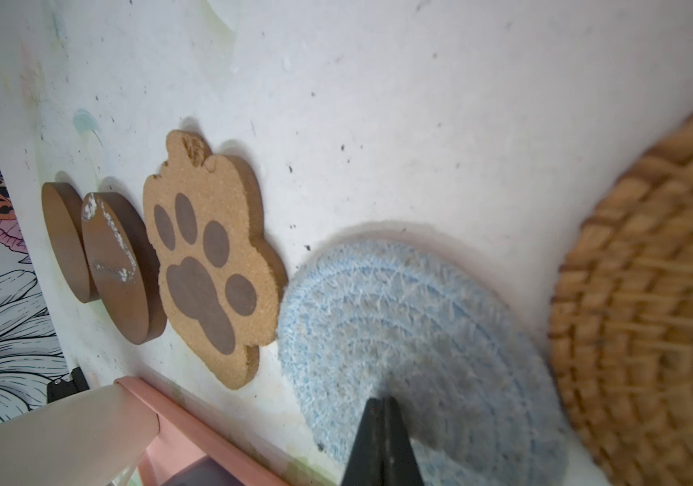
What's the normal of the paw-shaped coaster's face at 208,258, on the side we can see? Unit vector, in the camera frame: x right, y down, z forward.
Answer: x=-0.62, y=0.19, z=-0.76
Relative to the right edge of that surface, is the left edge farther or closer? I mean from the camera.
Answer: farther
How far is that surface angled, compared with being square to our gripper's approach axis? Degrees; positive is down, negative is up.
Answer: -11
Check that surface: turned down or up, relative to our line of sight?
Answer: down
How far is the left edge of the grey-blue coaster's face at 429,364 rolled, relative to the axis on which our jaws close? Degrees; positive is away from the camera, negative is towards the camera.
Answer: 28
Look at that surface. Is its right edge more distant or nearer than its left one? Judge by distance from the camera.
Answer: nearer
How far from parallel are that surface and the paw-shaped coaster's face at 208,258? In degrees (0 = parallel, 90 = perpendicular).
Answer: 2°
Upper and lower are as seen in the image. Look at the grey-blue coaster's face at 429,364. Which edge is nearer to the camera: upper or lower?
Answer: upper
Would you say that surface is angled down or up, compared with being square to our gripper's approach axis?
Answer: up
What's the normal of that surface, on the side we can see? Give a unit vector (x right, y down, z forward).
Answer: x=-0.58, y=0.19, z=-0.79
